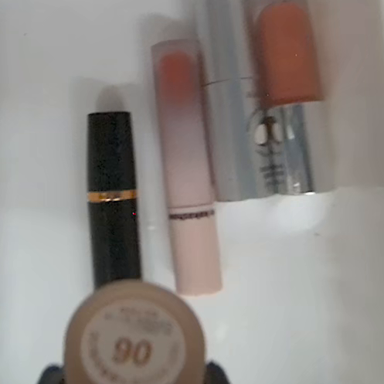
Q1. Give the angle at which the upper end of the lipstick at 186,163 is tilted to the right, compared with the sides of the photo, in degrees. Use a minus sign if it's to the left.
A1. -6

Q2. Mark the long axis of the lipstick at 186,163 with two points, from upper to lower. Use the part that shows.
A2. 173,40 and 200,295

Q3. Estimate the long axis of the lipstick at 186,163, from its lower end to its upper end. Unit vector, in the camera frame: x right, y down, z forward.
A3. [-0.10, -0.99, -0.02]

